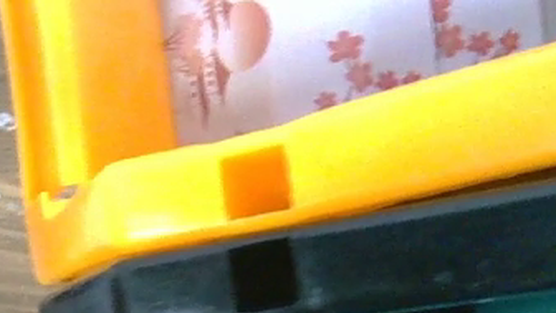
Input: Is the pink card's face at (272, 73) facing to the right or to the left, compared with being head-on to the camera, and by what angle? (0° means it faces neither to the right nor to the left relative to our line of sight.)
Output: 33 degrees to the left
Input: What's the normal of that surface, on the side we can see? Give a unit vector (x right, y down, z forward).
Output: x=-0.53, y=-0.06, z=-0.85
